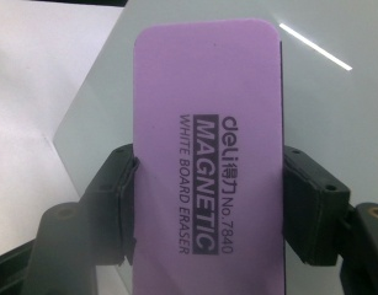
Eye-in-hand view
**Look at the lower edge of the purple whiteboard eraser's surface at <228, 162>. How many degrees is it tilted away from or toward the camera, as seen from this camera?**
0°

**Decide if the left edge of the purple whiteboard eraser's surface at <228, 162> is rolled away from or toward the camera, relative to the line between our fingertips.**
Away

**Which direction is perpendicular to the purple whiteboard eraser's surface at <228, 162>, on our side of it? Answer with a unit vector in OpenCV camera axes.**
x=-0.13, y=-0.06, z=-0.99

